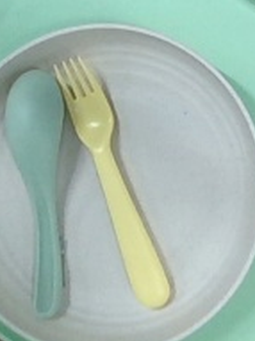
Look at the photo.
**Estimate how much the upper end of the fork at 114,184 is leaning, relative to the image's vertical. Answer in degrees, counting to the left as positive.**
18

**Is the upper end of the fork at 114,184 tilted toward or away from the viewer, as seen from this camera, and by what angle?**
away by 3 deg

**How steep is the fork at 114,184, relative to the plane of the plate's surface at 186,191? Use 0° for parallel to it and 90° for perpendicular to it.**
2 deg

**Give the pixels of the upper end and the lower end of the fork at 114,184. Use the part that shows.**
73,58 and 156,309

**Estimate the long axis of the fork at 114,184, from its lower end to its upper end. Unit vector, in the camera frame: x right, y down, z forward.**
(-0.31, -0.95, 0.06)

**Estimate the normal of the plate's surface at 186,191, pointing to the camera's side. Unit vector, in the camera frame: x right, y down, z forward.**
(-0.26, 0.05, -0.96)

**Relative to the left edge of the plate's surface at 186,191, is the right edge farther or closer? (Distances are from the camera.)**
closer

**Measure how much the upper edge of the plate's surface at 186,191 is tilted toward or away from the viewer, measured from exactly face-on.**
toward by 5 deg

